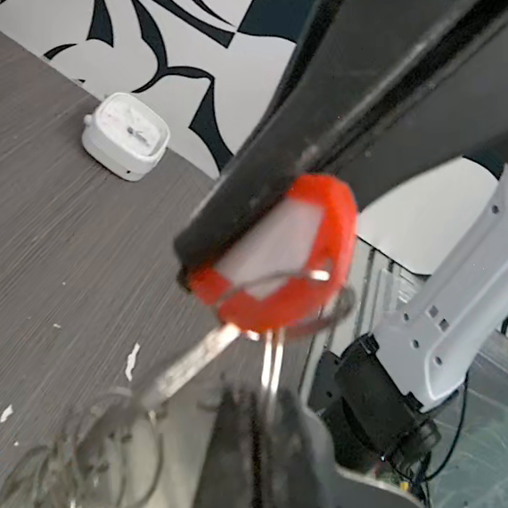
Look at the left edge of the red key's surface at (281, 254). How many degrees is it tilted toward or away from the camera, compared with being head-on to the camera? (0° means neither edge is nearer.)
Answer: Away from the camera by 39 deg
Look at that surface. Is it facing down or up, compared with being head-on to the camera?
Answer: Up
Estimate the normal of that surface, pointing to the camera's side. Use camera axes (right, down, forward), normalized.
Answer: x=-0.61, y=-0.38, z=-0.69
